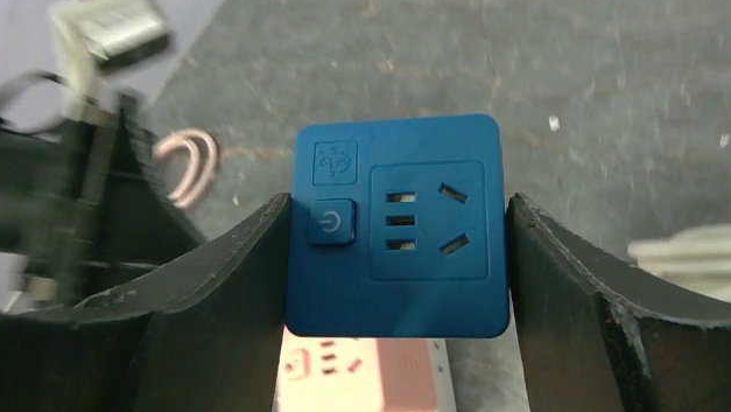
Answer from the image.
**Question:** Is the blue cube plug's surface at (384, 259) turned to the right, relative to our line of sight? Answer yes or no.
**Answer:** no

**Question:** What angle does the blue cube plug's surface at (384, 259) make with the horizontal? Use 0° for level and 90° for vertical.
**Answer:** 24°

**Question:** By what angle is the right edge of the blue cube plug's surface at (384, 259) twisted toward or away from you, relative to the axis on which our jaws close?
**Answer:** 8° toward

